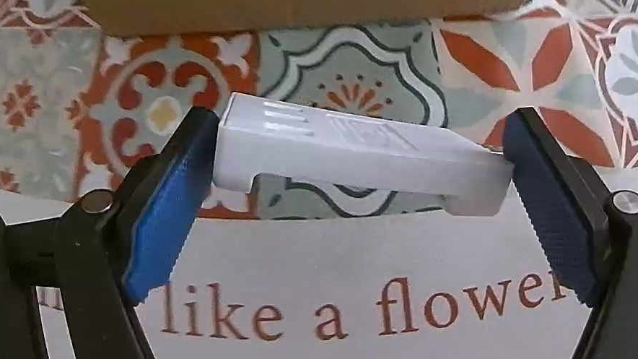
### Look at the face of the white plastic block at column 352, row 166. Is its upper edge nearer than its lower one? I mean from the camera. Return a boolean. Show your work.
Normal (right, down, forward): [0.02, 0.55, -0.83]
Result: true

